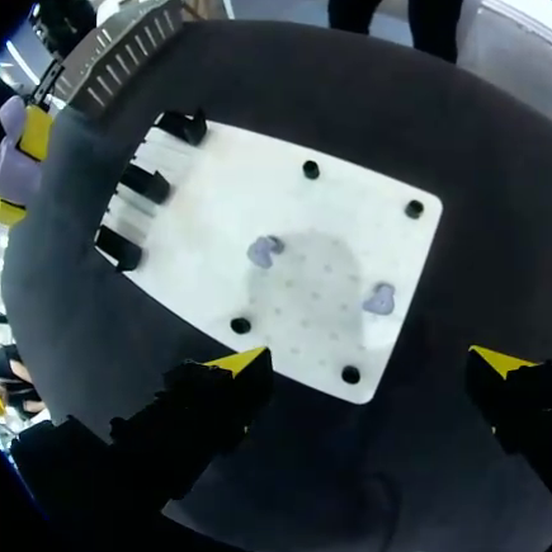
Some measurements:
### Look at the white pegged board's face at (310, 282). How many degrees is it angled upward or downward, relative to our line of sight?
5 deg up

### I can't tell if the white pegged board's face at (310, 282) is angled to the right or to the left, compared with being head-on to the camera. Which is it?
left

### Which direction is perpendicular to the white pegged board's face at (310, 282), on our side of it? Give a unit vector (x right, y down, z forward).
[-0.28, -0.11, -0.95]

